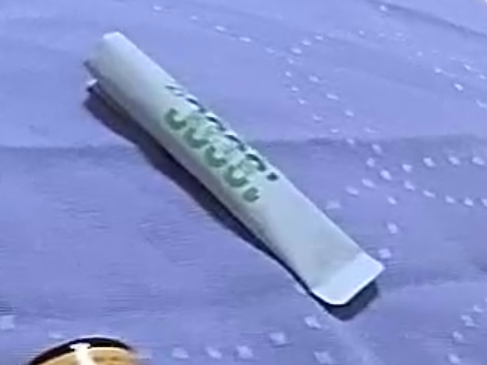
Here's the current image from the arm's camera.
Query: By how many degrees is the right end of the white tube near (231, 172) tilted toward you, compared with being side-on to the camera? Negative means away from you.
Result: 16
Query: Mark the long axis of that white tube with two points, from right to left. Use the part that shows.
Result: (365, 301) and (91, 49)
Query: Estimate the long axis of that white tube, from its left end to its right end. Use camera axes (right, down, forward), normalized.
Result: [0.72, 0.65, -0.25]
